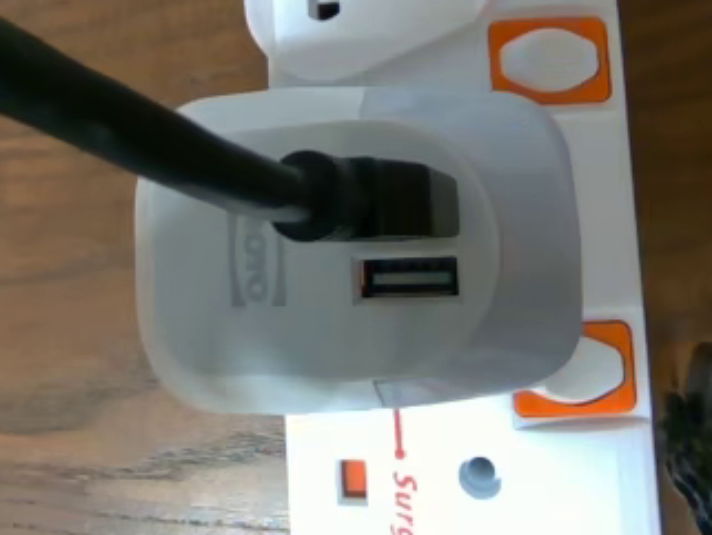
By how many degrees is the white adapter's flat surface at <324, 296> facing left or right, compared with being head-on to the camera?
15° left
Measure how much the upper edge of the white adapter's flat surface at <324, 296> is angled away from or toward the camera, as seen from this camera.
6° toward the camera
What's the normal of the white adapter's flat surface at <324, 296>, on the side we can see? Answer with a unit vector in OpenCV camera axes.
(-0.22, 0.06, -0.97)
